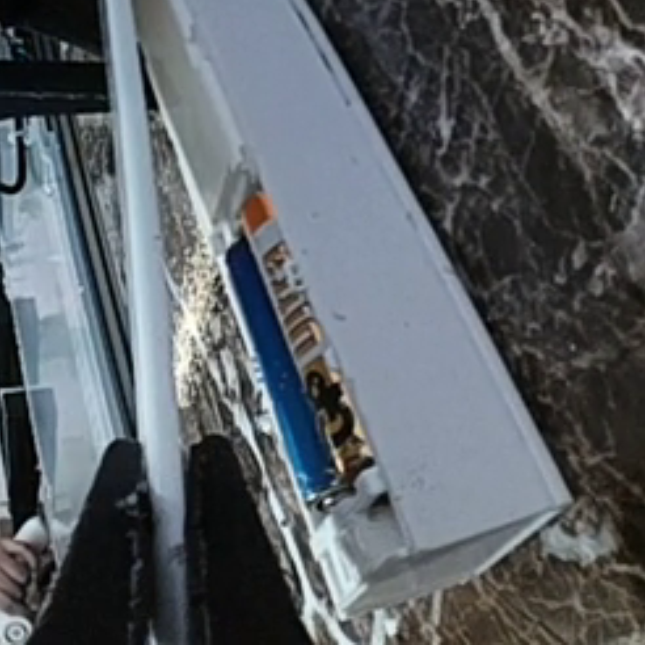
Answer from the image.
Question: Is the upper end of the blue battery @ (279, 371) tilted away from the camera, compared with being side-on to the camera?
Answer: yes

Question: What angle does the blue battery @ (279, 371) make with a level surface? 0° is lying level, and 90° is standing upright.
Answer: 4 degrees

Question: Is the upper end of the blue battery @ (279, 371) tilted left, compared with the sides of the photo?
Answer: yes

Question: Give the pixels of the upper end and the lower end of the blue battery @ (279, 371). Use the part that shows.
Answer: (233, 242) and (326, 500)

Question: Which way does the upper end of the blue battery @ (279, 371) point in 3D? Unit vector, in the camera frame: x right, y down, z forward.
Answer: [-0.31, -0.74, 0.60]

